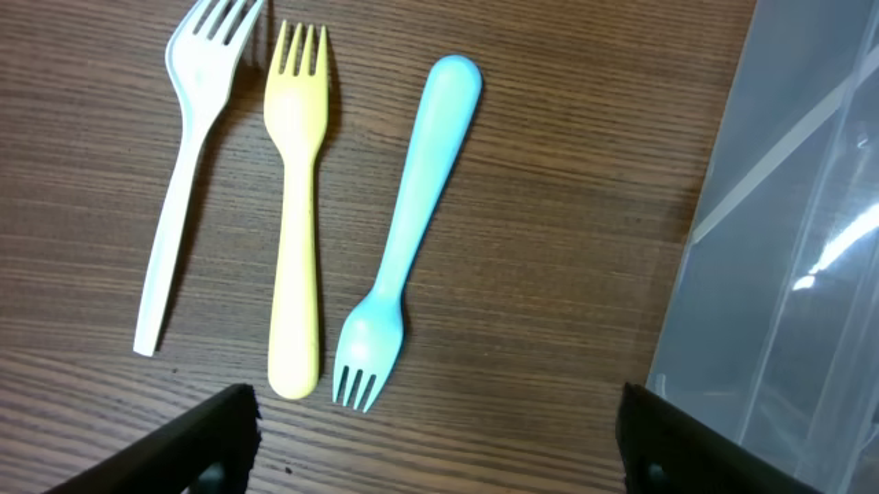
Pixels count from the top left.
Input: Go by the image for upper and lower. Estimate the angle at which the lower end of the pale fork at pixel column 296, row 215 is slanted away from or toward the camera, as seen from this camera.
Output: away by 3°
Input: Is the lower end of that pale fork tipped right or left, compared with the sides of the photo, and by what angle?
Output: 0°
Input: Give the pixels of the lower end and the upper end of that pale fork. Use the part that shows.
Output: column 296, row 397 and column 298, row 23
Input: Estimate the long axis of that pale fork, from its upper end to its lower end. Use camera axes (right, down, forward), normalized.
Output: [-0.04, 0.99, 0.10]
